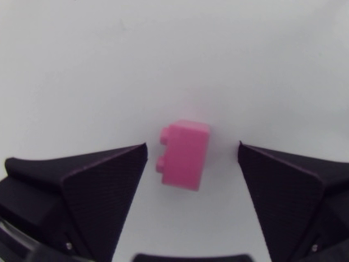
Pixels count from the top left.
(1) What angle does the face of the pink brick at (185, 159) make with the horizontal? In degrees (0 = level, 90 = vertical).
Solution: 2 deg
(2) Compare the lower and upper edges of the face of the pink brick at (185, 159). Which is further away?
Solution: the lower edge
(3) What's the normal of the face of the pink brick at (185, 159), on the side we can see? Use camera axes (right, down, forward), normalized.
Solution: (-0.15, 0.15, -0.98)
